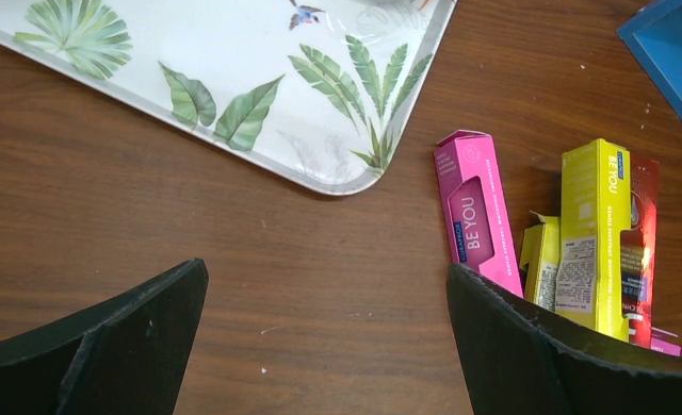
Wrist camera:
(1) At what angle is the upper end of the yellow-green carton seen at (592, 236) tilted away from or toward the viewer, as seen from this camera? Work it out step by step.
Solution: Ends: upper (595, 140); lower (588, 335)
Axis, lower to upper (right, down, forward): (0.21, -0.93, 0.28)
Result: Away by 18 degrees
